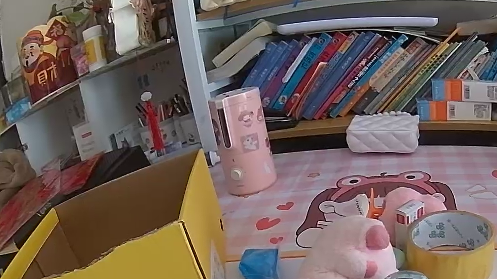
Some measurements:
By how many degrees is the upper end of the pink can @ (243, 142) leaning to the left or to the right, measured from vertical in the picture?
8° to the left
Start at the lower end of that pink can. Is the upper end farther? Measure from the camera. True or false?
false
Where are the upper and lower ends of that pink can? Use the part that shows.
(236, 90) and (251, 194)
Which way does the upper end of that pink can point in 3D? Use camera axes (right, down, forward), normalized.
x=-0.16, y=-0.96, z=-0.22
